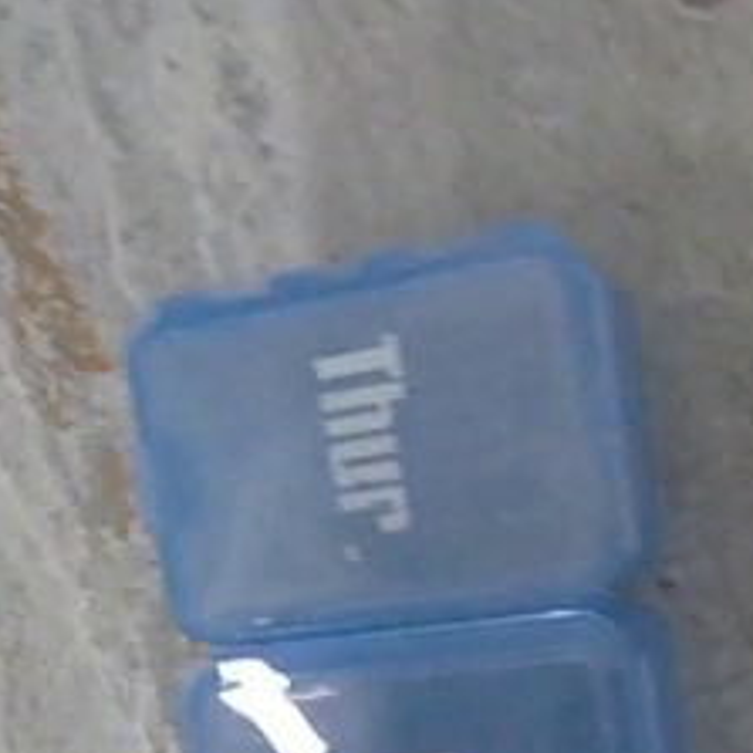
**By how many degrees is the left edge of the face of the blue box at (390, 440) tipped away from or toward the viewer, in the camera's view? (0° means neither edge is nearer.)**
23° away from the viewer.

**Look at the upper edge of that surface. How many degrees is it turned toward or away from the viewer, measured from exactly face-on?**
1° away from the viewer.

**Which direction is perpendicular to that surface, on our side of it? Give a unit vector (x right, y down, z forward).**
x=-0.39, y=-0.06, z=-0.92

